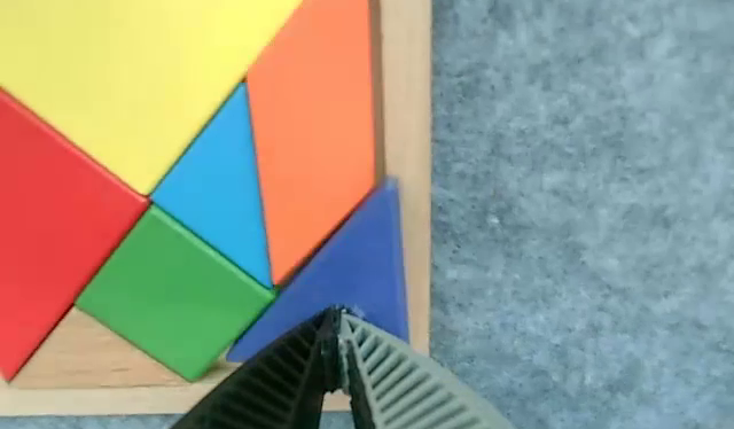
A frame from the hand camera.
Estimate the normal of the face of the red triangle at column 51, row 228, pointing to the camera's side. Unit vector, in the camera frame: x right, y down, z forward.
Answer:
(-0.03, 0.35, -0.94)
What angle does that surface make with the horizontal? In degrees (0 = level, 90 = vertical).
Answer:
3 deg
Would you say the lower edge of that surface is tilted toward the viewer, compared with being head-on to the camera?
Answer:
Nope
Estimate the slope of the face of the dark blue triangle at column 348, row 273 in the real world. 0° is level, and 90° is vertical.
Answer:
4 deg
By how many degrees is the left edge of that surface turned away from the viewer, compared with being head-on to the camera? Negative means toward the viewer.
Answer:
5
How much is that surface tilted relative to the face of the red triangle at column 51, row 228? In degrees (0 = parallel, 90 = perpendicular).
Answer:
1 deg
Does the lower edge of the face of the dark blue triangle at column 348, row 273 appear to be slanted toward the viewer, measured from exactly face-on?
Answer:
Nope
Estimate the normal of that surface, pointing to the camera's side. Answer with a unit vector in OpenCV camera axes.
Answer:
(-0.04, 0.37, -0.93)
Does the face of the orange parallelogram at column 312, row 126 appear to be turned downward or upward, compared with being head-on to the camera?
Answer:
Down
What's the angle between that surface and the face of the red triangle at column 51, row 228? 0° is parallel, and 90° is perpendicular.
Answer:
2 deg
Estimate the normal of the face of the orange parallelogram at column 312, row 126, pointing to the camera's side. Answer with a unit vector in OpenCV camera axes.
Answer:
(0.01, 0.35, -0.93)
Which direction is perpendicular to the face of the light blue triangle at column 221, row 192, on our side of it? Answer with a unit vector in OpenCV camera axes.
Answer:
(0.03, 0.36, -0.93)
